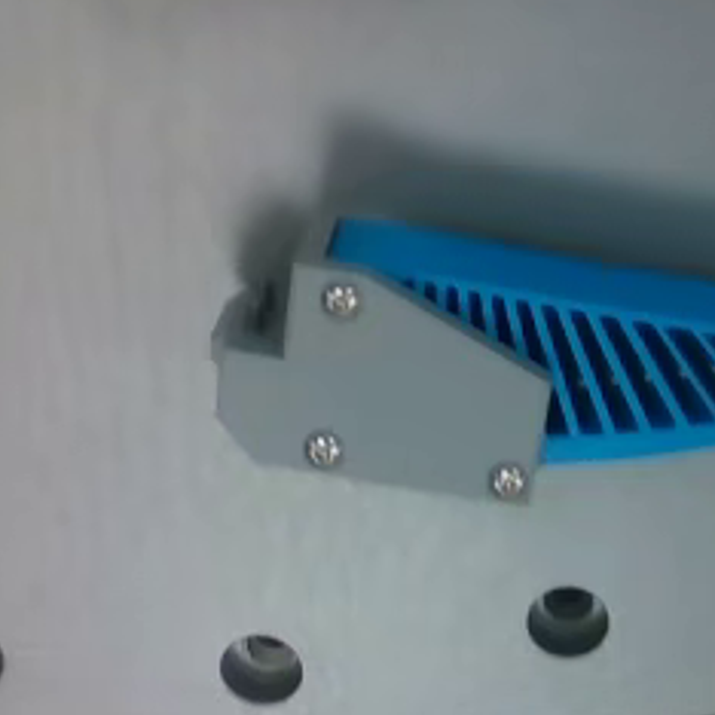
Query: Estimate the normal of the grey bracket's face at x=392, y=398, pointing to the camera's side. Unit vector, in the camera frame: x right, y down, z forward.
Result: x=-0.09, y=0.35, z=-0.93
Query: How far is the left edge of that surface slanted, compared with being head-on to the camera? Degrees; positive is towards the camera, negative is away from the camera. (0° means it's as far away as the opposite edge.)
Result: -5
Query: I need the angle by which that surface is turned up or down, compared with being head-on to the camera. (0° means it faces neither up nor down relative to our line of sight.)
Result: Down by 22°
